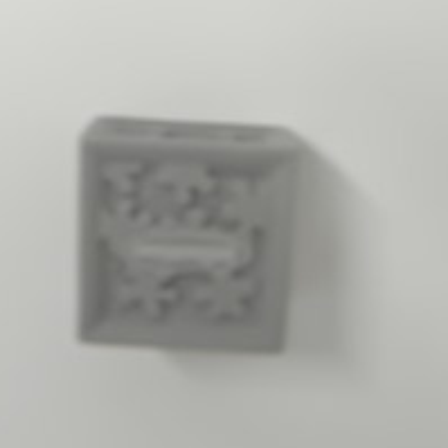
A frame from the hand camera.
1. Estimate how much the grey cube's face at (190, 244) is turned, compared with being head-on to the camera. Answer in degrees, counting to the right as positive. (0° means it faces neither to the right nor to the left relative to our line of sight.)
0
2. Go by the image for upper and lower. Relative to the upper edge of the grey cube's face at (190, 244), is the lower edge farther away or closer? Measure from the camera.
farther away
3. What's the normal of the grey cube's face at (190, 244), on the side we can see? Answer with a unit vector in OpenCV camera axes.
x=0.03, y=0.17, z=-0.99
